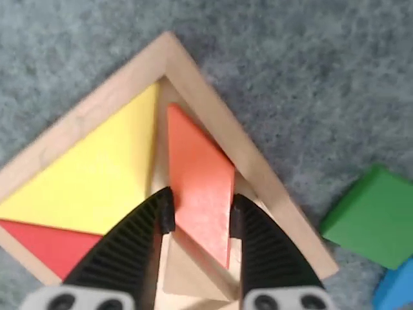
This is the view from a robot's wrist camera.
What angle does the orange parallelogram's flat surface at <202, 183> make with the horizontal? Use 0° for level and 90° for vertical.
5°
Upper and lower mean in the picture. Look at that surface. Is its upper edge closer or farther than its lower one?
Closer
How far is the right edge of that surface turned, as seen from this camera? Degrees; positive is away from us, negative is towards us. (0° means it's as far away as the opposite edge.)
-8
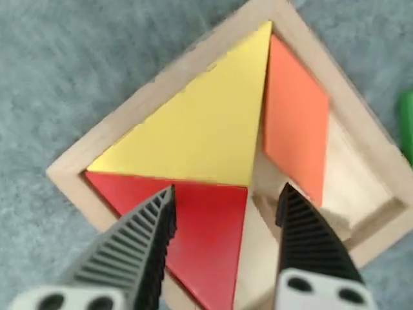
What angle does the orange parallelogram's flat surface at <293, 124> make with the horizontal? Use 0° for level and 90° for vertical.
0°
